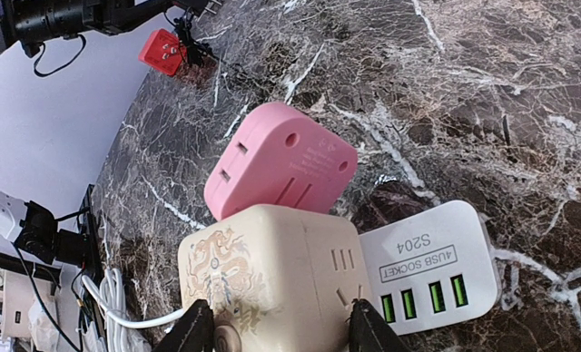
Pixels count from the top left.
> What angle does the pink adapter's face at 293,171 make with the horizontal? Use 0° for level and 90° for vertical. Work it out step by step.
Normal (right, down, forward): x=0.56, y=0.53, z=-0.63
Up: x=-0.64, y=-0.30, z=-0.71
Result: 86°
